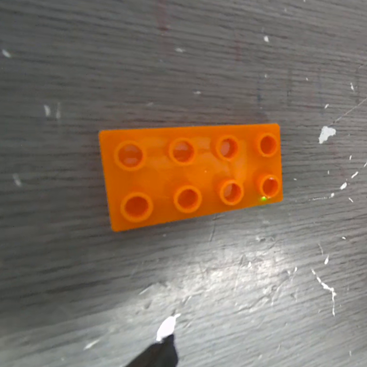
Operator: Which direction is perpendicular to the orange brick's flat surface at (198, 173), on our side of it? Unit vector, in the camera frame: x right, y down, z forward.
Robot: (0.12, 0.10, -0.99)
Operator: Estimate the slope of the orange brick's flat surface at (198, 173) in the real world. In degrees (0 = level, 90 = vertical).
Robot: 5°
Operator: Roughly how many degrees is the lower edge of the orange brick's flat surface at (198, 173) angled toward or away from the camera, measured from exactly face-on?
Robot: 5° away
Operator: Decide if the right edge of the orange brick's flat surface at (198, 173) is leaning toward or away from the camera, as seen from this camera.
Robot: away
